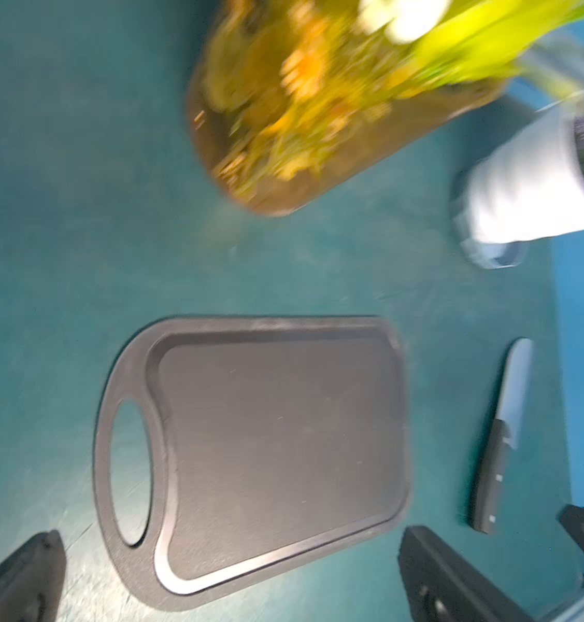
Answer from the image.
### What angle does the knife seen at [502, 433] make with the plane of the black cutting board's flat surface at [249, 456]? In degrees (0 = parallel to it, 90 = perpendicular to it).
4 degrees.

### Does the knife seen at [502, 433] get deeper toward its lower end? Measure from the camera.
Nope.

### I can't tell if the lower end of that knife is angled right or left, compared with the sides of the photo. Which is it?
Left.

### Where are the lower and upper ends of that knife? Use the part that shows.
[477, 530] and [527, 338]

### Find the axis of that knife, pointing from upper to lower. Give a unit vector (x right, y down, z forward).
(-0.46, 0.74, -0.49)

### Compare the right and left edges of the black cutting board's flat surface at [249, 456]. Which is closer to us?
Left.

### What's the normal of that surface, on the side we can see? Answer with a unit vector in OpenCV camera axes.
(0.58, -0.08, -0.81)

